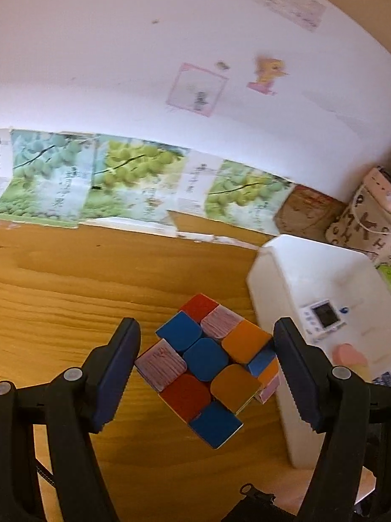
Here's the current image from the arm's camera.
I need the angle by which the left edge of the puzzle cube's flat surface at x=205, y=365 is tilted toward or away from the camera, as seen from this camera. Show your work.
Normal (right, down, forward): x=-0.11, y=-0.47, z=-0.88
Result: Away by 5°.
